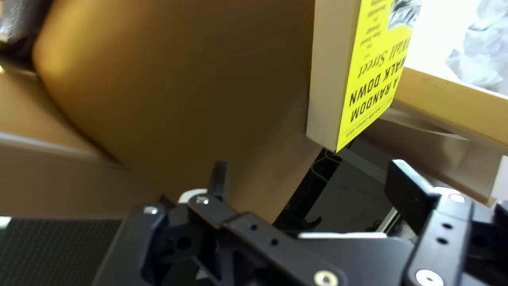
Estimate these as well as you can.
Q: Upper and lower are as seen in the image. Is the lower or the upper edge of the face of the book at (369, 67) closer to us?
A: Upper.
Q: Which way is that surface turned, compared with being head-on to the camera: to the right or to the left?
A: Right.
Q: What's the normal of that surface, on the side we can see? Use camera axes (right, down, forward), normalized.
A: (0.66, 0.47, -0.58)
